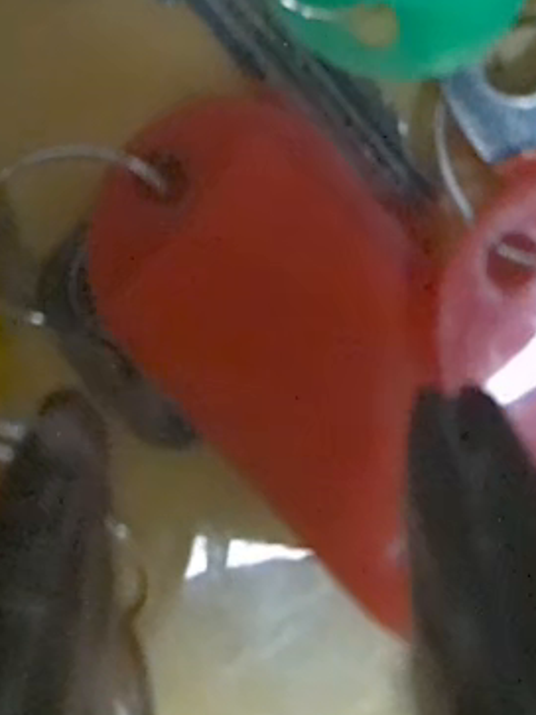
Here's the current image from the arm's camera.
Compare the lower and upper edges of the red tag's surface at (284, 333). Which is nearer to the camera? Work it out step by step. Normal (right, down, forward): (-0.02, 0.41, -0.91)
Result: upper
